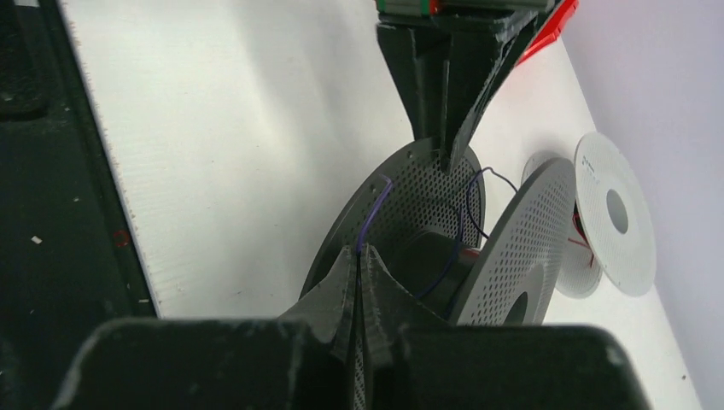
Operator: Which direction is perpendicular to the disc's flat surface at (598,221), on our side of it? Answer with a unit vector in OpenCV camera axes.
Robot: x=0.57, y=-0.23, z=-0.79
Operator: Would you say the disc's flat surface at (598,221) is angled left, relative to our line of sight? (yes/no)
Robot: no
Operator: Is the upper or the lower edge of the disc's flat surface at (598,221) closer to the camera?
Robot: the lower edge
